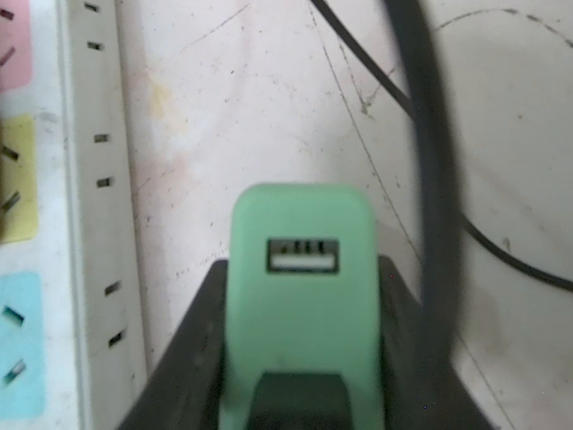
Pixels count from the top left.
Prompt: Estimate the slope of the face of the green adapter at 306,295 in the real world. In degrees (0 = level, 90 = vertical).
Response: 17 degrees

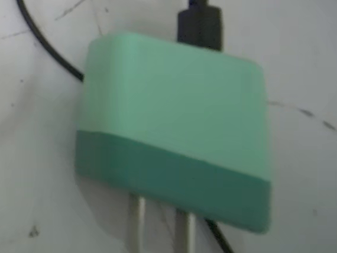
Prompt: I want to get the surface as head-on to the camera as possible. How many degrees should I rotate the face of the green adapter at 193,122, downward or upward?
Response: Turn it down by 5 degrees

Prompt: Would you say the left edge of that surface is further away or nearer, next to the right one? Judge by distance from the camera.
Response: Nearer

